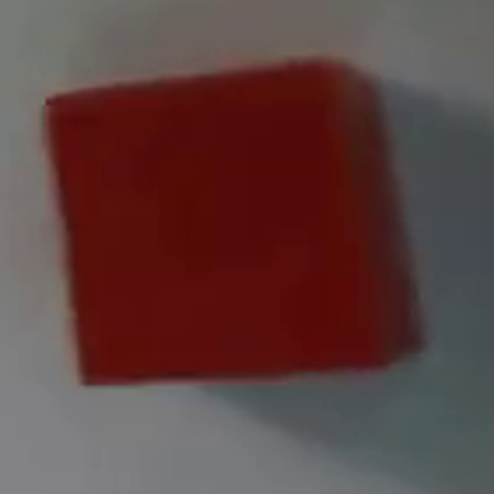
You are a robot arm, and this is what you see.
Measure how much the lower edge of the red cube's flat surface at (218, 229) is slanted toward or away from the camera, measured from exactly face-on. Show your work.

Normal (right, down, forward): (-0.22, -0.04, -0.97)
Result: 3 degrees toward

